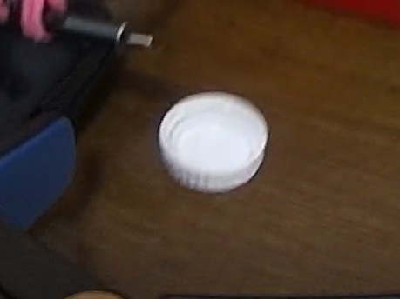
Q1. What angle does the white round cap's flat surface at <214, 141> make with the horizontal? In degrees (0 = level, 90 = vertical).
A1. 2 degrees

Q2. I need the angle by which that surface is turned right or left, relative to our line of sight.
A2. 0 degrees

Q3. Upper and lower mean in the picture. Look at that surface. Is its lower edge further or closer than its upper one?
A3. closer

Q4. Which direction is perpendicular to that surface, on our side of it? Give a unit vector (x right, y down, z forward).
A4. x=-0.02, y=-0.64, z=-0.76

